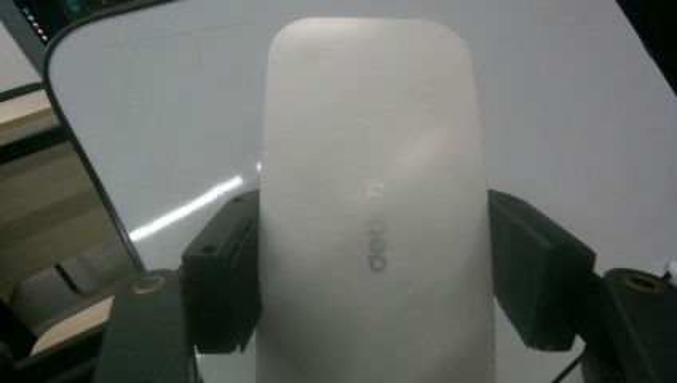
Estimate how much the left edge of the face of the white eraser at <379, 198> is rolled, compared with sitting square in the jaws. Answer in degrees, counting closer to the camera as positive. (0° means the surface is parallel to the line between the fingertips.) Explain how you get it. Normal (right, down, forward): (0.02, -0.19, -0.98)
Line between the fingertips: (1.00, 0.00, 0.00)
Result: 1
